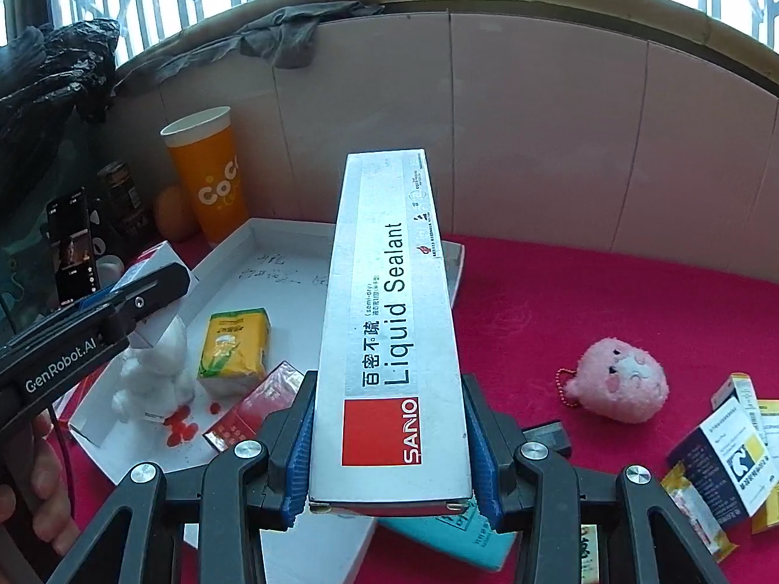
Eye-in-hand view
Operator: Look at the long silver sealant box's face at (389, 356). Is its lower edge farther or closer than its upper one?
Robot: closer
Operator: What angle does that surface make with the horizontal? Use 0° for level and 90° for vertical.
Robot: 7 degrees
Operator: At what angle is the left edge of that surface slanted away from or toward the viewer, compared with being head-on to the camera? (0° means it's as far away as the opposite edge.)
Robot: 6 degrees away from the viewer
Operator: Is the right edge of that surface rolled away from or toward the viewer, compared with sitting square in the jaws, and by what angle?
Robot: 6 degrees toward the viewer
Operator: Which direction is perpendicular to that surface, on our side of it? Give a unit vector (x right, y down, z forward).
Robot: x=-0.09, y=-0.65, z=-0.75
